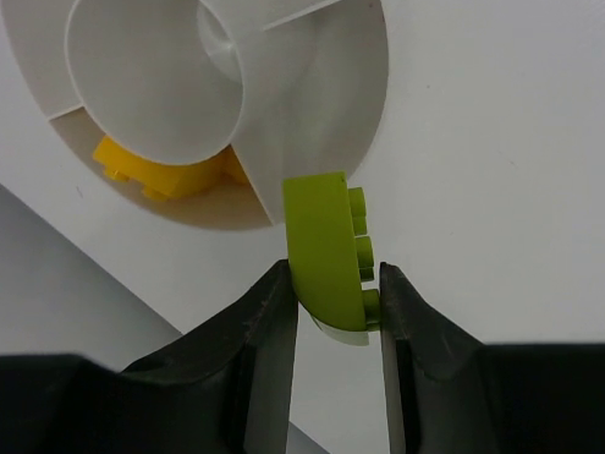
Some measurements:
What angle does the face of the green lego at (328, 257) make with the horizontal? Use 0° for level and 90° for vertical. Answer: 38 degrees
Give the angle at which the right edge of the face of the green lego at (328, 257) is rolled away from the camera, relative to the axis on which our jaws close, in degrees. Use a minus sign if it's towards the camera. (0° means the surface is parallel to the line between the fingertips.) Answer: -3
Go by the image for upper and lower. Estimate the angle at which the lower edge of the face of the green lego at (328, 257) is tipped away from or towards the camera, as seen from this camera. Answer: towards by 2 degrees
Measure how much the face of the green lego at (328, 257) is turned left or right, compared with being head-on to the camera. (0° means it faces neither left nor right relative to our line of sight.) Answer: left by 7 degrees
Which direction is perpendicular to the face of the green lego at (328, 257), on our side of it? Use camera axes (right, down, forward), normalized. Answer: x=-0.17, y=-0.10, z=-0.98
